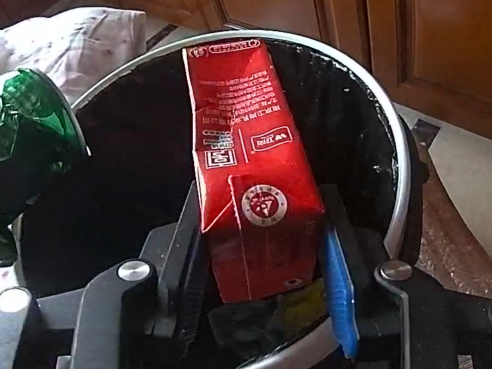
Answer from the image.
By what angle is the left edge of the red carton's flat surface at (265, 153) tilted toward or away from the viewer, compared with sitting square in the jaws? 2° away
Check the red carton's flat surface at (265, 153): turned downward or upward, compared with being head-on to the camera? up
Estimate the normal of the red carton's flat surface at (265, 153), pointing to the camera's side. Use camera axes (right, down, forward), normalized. x=-0.06, y=-0.59, z=-0.81
